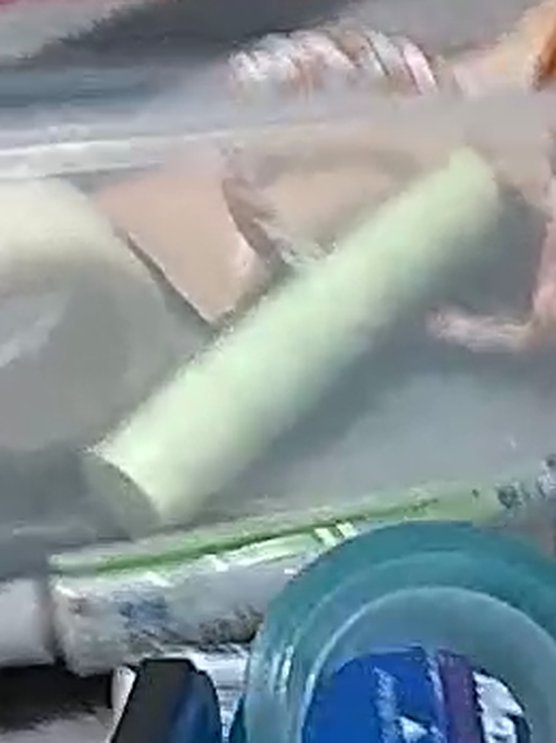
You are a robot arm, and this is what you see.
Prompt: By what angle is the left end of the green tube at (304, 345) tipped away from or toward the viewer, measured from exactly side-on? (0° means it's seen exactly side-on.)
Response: Away by 25°.

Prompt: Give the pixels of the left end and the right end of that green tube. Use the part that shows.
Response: (110, 518) and (500, 173)

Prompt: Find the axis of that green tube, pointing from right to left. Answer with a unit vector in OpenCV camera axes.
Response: x=-0.68, y=0.60, z=0.43

